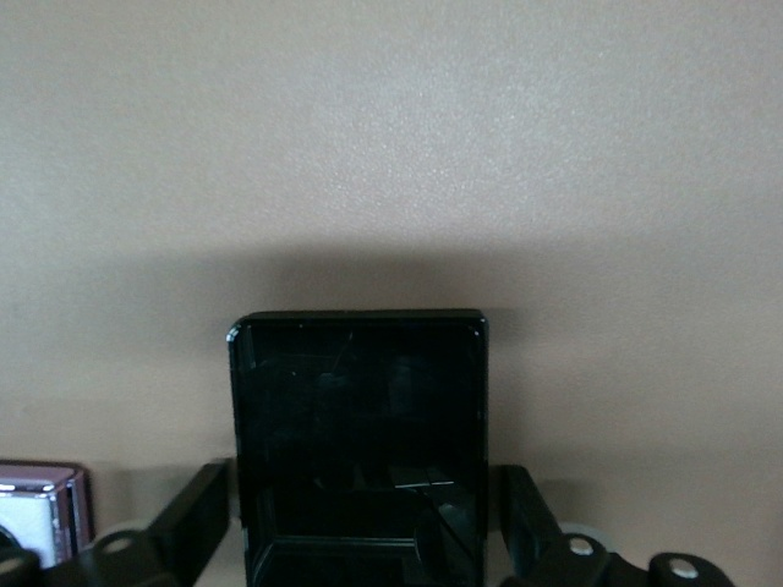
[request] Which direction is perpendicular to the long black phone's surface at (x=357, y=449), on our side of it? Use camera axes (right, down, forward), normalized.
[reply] x=-0.07, y=0.12, z=-0.99
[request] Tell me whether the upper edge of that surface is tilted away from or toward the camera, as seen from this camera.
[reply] toward
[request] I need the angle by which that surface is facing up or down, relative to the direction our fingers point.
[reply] 2 deg down
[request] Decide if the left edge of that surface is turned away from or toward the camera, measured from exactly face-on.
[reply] away
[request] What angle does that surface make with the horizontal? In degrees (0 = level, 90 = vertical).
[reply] 3 deg
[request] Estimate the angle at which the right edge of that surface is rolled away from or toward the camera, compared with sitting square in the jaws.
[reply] 4 deg toward
